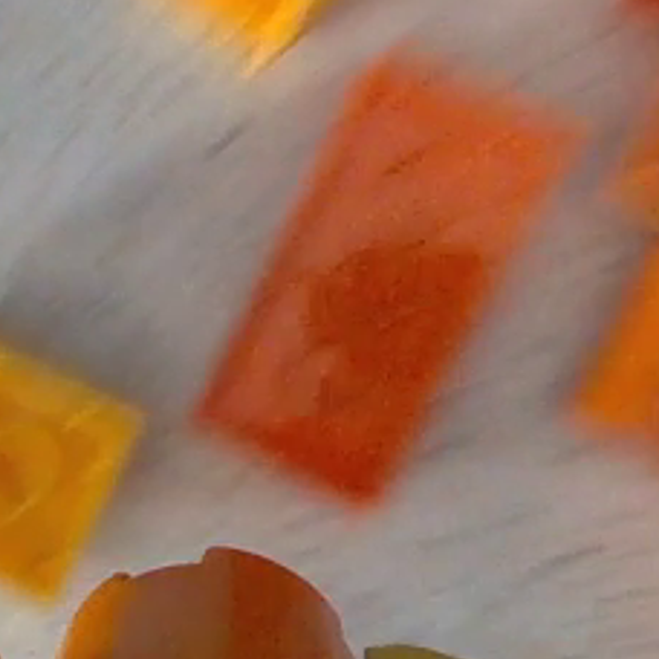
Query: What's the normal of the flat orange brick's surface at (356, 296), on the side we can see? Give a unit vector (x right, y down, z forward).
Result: x=-0.07, y=-0.02, z=-1.00
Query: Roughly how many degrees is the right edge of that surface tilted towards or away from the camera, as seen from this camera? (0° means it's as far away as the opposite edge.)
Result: Towards the camera by 3 deg.
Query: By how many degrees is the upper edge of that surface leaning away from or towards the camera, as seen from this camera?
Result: Away from the camera by 3 deg.
